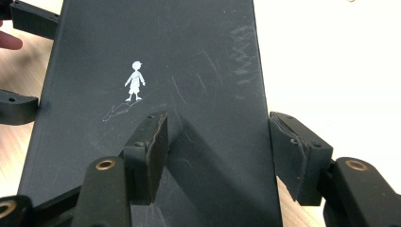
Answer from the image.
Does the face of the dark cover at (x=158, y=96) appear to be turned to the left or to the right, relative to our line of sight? Left
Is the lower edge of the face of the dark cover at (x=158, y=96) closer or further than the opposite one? Closer
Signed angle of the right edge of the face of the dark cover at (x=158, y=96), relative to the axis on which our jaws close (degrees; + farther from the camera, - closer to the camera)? -11
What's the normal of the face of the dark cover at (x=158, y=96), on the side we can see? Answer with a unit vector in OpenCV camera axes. [-0.18, -0.29, -0.94]
